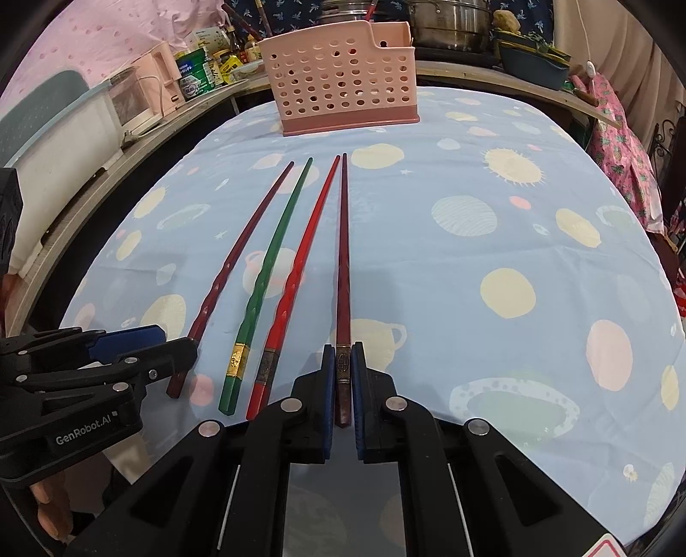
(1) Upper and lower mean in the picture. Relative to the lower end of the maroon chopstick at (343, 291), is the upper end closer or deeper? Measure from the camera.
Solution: deeper
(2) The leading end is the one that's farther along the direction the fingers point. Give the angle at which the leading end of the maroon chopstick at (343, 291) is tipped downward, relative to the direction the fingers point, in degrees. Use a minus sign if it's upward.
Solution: -39
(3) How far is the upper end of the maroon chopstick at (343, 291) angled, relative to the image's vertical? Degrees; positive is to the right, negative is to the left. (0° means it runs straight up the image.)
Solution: 0
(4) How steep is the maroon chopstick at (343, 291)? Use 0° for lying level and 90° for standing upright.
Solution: 1 degree
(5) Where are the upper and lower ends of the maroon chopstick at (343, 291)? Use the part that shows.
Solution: (344, 154) and (342, 427)
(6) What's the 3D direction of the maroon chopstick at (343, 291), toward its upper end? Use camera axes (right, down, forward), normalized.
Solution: [0.01, -0.79, 0.62]
